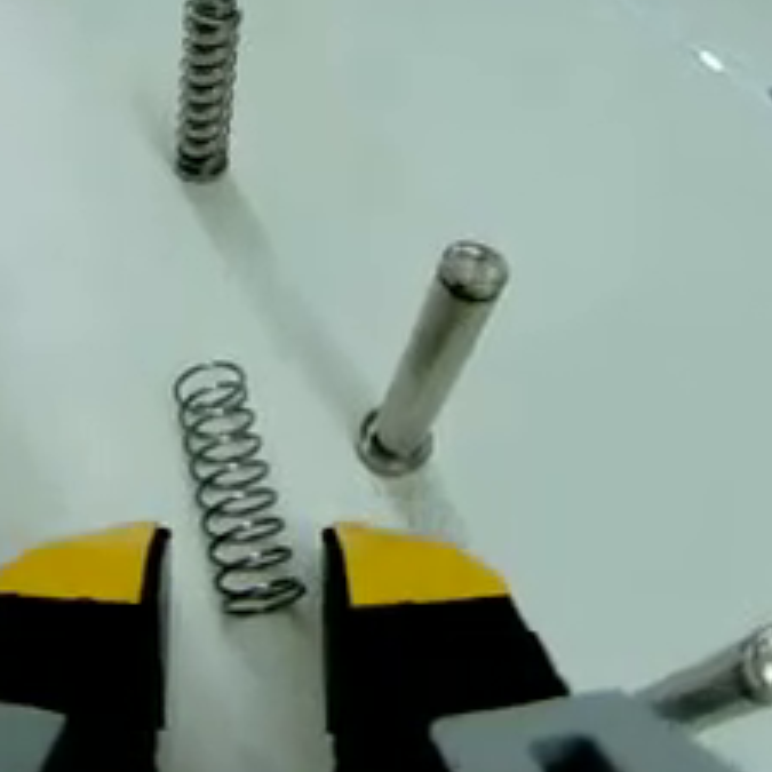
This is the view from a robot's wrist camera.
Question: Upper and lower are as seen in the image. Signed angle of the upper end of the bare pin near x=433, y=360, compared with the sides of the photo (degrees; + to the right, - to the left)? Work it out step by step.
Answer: Ends: upper x=484, y=243; lower x=378, y=474
Result: 25

